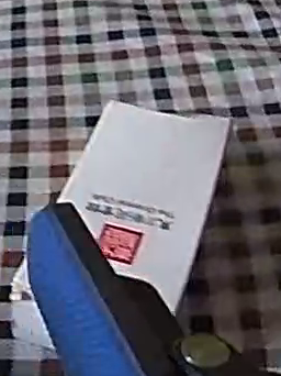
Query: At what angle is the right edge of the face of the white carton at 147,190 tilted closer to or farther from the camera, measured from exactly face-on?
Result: 4 degrees farther.
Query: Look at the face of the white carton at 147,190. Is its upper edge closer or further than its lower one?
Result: Further.
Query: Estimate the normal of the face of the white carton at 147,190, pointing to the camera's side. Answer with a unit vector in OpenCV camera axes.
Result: x=0.04, y=-0.69, z=-0.72
